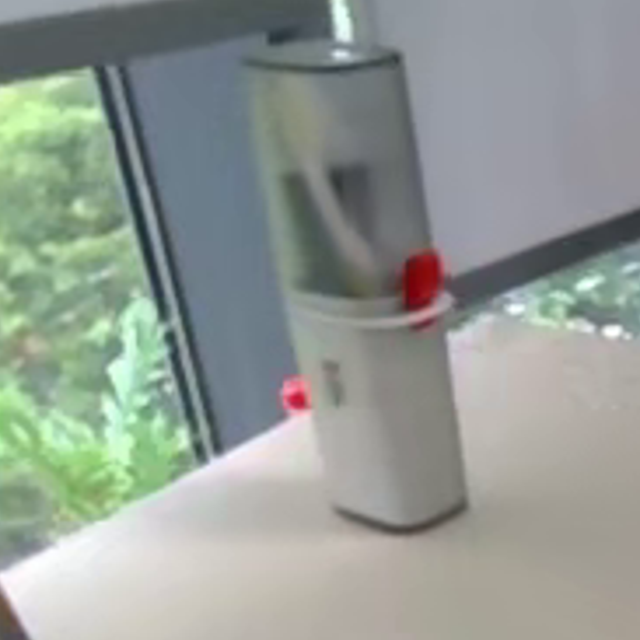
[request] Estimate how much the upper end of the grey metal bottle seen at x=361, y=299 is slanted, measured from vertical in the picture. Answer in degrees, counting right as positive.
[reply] -12
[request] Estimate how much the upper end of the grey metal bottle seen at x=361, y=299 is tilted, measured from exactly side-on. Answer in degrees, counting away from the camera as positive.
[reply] -6
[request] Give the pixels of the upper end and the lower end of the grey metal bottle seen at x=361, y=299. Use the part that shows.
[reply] x=308, y=43 and x=410, y=532
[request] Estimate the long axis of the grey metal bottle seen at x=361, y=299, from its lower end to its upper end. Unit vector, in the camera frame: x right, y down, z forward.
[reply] (-0.18, -0.98, -0.11)
